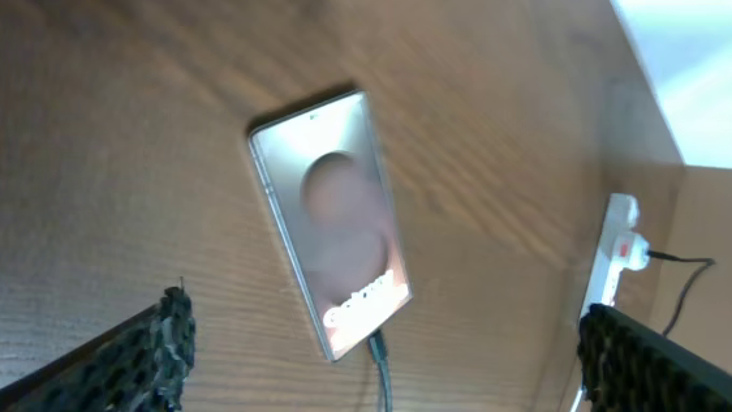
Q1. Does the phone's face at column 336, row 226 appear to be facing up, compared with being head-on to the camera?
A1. no

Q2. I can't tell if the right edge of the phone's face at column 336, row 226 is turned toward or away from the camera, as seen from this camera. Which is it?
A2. away from the camera

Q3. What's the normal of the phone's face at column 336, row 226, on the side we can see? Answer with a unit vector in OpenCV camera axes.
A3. [0.63, 0.20, -0.75]

